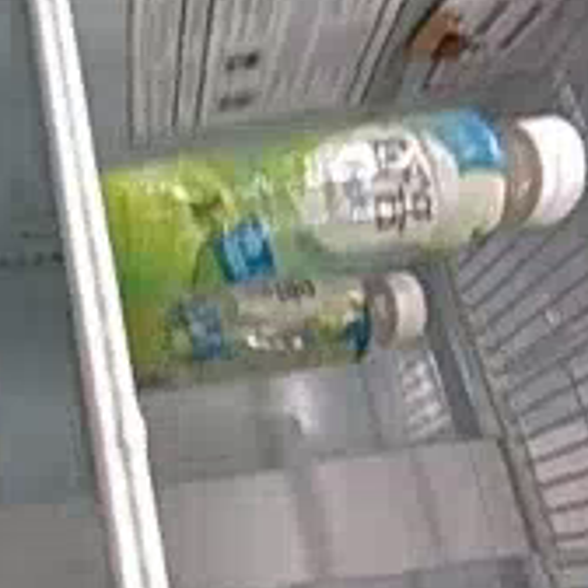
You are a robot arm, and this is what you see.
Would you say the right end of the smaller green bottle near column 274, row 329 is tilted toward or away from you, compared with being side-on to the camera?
away from me
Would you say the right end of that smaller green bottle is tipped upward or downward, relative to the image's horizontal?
upward
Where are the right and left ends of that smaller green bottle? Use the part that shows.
column 426, row 305 and column 137, row 350
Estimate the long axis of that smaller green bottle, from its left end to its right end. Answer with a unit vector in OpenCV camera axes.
(0.94, -0.14, 0.31)
